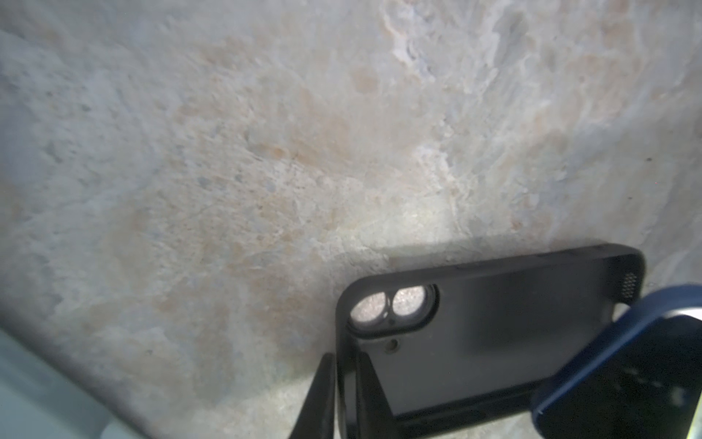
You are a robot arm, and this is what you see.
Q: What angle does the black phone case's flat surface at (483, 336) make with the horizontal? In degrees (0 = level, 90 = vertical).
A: 2 degrees
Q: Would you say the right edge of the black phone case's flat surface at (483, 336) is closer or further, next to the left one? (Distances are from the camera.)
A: further
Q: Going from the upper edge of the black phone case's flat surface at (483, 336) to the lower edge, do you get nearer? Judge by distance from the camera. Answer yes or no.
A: no
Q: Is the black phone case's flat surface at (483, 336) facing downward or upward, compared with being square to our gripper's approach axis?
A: up
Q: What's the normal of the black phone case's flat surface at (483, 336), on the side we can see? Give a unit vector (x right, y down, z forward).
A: x=0.25, y=0.21, z=-0.95
